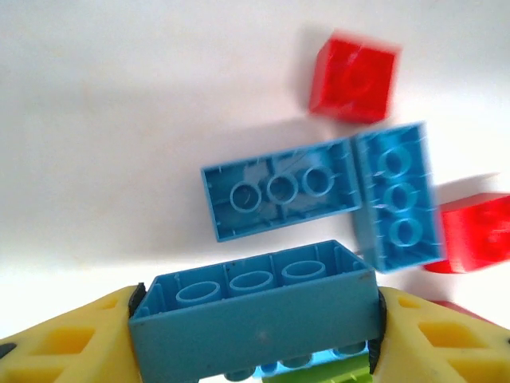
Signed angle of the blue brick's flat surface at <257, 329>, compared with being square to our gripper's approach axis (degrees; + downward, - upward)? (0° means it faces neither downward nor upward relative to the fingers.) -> -24
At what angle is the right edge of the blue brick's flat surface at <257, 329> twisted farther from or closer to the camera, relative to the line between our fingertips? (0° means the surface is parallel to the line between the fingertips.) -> Farther from the camera by 3°
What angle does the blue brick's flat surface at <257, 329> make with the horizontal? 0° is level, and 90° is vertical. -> 6°
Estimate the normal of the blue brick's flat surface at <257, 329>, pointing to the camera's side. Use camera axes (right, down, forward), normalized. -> [0.04, 0.03, -1.00]
